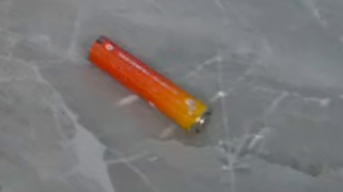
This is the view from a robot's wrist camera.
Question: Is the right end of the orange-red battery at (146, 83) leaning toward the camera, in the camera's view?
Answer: yes

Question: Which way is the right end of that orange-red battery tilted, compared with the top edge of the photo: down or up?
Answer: down

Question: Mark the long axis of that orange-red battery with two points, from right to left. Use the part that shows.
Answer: (204, 124) and (92, 44)

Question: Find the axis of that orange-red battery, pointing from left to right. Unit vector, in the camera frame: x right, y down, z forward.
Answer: (0.79, 0.54, -0.30)

